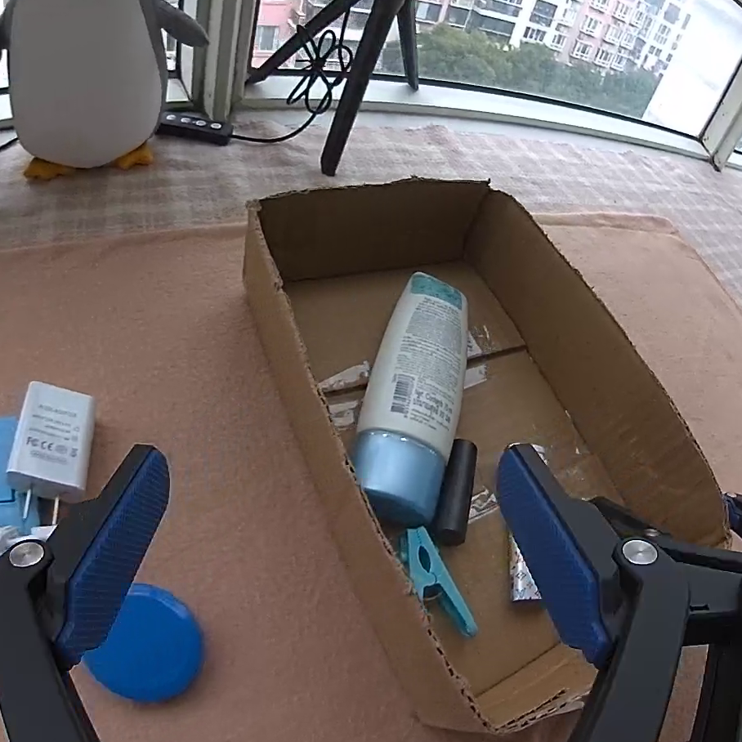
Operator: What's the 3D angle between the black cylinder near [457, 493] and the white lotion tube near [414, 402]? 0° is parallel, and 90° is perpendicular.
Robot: 6°
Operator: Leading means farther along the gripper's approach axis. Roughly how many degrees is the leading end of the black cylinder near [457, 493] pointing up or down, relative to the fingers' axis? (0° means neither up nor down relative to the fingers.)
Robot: 28° up
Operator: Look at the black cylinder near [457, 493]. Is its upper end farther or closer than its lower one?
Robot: Farther
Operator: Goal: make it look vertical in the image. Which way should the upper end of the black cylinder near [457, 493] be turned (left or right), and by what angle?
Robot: Turn it 12° left
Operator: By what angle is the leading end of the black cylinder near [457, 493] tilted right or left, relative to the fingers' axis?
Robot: 21° right
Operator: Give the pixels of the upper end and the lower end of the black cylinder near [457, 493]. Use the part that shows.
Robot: [468, 439] and [444, 545]
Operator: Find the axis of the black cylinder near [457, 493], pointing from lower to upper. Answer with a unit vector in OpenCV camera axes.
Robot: [0.27, -0.72, 0.64]
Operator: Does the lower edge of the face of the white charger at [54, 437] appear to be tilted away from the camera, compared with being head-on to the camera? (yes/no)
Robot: No
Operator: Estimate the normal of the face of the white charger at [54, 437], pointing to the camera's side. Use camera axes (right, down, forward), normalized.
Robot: [0.53, -0.56, -0.64]
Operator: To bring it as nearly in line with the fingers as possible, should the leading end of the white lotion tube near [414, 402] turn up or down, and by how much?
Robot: Turn it 32° down
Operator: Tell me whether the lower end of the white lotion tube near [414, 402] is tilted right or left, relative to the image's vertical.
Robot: Left
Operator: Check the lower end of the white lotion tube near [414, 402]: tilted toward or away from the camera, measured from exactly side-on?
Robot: Toward
